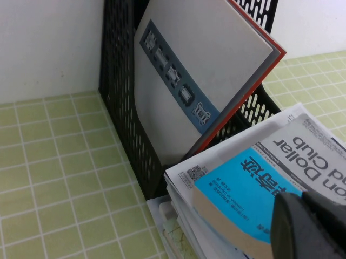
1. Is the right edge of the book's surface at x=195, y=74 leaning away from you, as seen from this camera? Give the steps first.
Normal (right, down, forward): (-0.75, 0.08, -0.66)
Result: nope
